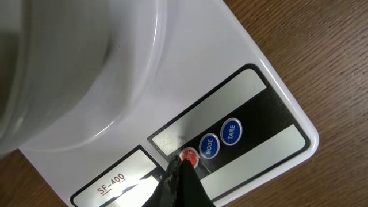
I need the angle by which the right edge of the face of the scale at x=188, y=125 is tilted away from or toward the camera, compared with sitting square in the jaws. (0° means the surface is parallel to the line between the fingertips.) toward the camera by 7 degrees
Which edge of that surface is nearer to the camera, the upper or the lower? the upper edge
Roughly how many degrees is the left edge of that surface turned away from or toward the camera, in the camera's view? away from the camera by 6 degrees
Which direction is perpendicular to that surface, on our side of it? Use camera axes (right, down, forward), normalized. [-0.12, 0.26, -0.96]
